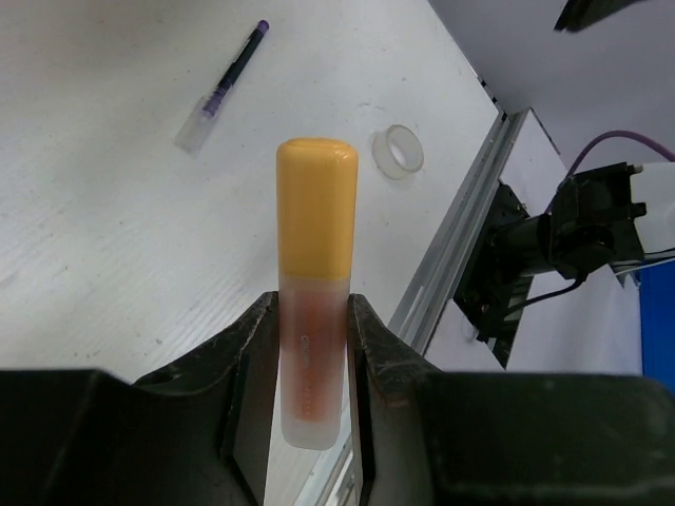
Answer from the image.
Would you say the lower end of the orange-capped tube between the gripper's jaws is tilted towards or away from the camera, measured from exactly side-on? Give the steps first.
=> Ends: lower (310, 449); upper (319, 138)
Axis, upper to lower (right, down, forward): [-0.05, 0.93, 0.37]
Result: away from the camera
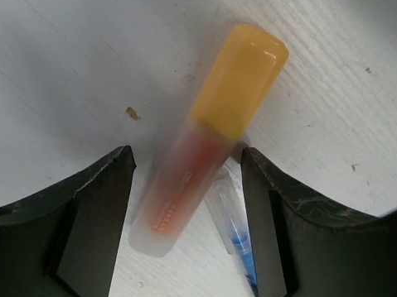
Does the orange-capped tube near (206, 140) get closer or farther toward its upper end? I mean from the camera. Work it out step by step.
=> Ends: upper (266, 31); lower (143, 253)
Axis, lower to upper (right, down, forward): [0.43, -0.78, -0.46]
Result: closer
